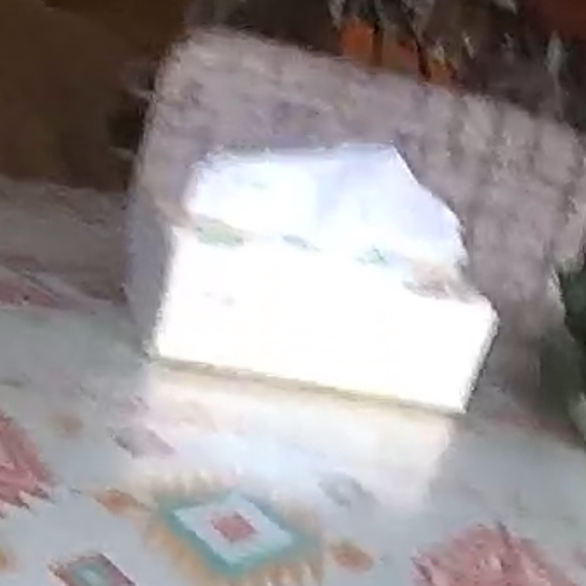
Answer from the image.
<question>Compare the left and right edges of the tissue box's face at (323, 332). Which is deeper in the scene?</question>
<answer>right</answer>
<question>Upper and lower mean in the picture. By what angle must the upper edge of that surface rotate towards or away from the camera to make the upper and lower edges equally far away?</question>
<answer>turn it 20° away from the camera</answer>
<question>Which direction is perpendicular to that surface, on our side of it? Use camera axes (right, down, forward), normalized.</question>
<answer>x=0.25, y=0.29, z=-0.92</answer>
